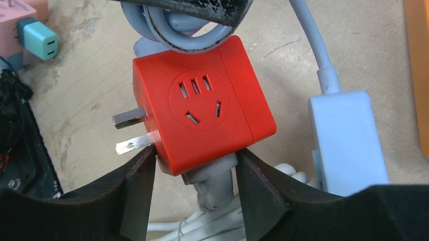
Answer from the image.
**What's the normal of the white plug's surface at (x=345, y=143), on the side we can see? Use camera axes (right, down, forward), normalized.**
x=-0.31, y=-0.20, z=-0.93

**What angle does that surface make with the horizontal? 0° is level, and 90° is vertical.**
5 degrees

